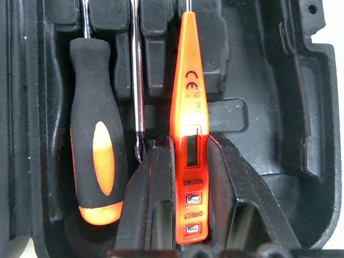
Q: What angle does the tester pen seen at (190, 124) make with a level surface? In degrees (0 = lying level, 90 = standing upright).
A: 3°
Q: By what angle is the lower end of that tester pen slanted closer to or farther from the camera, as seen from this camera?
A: 4° closer to the camera
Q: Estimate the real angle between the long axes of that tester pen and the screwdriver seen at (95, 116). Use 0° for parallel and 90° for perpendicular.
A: 8°
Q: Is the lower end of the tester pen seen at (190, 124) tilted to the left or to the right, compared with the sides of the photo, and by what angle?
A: 2° to the right
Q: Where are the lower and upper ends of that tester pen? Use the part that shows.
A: (194, 245) and (186, 0)
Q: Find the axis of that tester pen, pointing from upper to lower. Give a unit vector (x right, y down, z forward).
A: (0.03, 1.00, -0.04)
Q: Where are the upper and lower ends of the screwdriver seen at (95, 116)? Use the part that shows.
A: (86, 0) and (104, 224)
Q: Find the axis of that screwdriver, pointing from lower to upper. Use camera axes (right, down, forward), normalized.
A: (-0.12, -0.98, 0.12)
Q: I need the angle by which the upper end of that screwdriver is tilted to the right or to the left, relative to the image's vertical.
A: 5° to the left
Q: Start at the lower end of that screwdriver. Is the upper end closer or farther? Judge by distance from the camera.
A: Farther
